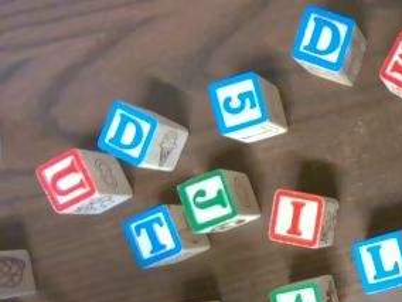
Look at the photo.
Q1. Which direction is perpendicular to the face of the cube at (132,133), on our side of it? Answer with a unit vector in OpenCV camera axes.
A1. [-0.51, -0.12, -0.85]

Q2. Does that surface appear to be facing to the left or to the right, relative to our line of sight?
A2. Left.

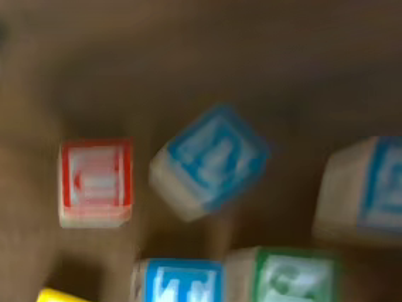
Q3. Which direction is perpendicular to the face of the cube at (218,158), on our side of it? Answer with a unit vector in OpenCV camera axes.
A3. [0.26, -0.26, -0.93]

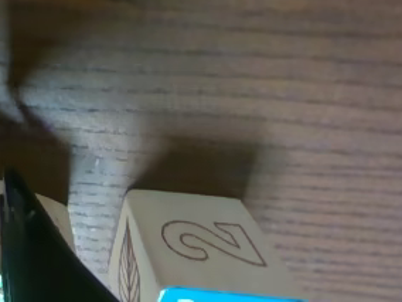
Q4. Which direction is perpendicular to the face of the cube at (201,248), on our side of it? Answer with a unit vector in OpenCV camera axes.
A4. [0.25, -0.82, -0.51]

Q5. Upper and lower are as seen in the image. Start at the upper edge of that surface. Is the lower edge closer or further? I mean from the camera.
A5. Closer.

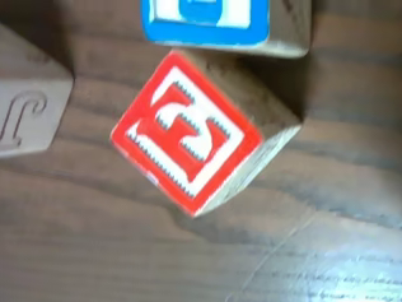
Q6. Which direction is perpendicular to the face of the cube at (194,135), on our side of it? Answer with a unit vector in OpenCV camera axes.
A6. [-0.51, 0.14, -0.85]

